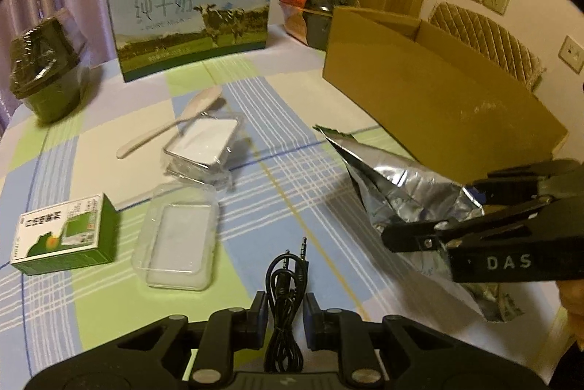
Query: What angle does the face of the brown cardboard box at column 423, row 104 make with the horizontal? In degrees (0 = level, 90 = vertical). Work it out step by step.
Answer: Normal (right, down, forward): [-0.87, 0.35, -0.36]
Up: [0.11, -0.62, -0.77]
Result: 88°
